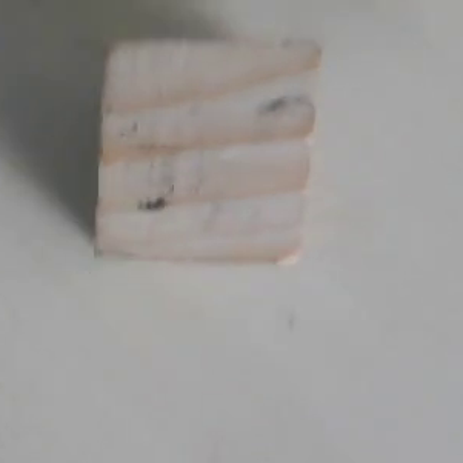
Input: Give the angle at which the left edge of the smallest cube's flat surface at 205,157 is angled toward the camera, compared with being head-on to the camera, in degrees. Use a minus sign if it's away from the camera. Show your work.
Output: Normal (right, down, forward): x=0.05, y=-0.01, z=-1.00
Result: 1
